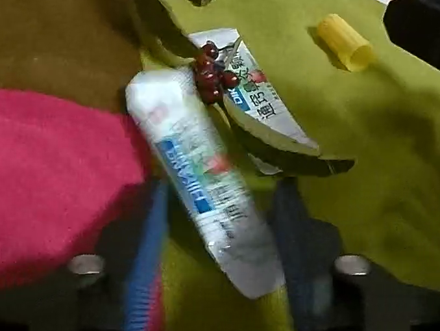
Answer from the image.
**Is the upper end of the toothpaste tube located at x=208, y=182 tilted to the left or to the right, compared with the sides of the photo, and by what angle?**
Left by 28 deg

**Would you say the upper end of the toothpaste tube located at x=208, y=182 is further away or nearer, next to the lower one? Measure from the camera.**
Further away

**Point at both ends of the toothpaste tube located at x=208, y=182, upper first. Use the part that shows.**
x=149, y=68 and x=269, y=293

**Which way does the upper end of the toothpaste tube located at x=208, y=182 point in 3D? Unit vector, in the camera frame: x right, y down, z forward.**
[-0.46, -0.84, 0.29]

